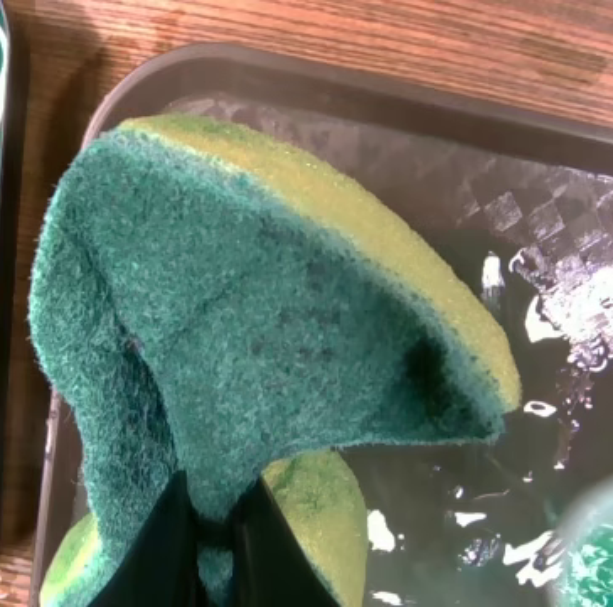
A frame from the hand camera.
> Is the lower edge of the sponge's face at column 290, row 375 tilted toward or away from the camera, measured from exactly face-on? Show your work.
Normal (right, down, forward): x=0.00, y=0.28, z=-0.96
Result: away
